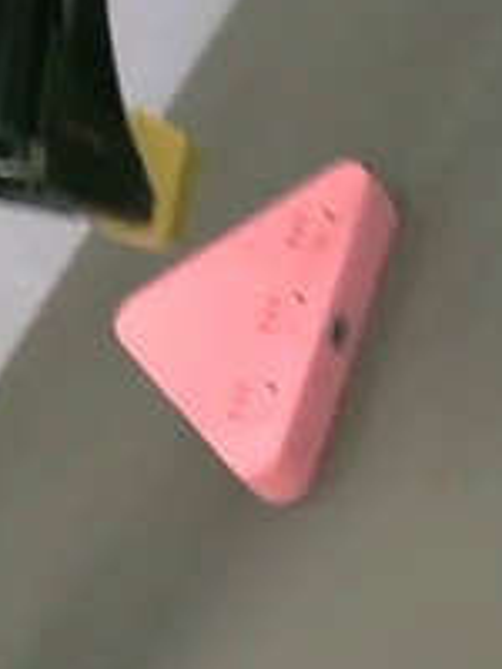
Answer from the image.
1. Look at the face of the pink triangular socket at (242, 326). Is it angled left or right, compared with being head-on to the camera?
left
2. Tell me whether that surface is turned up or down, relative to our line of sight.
up
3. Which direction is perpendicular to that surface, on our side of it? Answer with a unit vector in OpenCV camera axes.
x=-0.46, y=-0.52, z=-0.72
